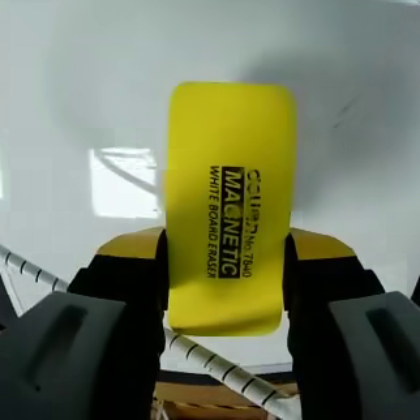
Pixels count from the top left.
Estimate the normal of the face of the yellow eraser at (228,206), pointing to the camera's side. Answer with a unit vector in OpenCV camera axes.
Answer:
(-0.01, 0.18, -0.98)
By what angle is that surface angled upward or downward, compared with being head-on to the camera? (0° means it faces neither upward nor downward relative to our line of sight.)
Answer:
downward by 10°
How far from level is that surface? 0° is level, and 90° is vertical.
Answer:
11°
